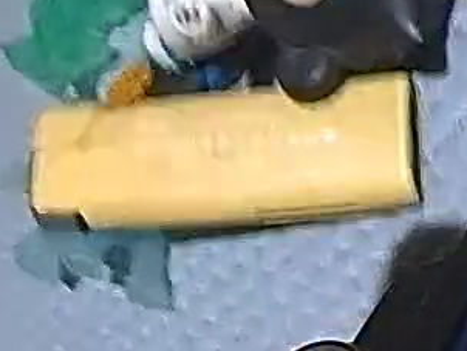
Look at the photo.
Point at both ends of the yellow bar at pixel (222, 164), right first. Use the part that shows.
(419, 145) and (28, 176)

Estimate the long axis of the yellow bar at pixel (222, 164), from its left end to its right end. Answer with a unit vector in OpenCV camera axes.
[0.92, -0.10, -0.38]

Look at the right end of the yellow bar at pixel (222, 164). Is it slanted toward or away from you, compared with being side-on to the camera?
toward me

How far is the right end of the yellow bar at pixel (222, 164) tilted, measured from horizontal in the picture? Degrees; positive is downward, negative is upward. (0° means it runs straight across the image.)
-5

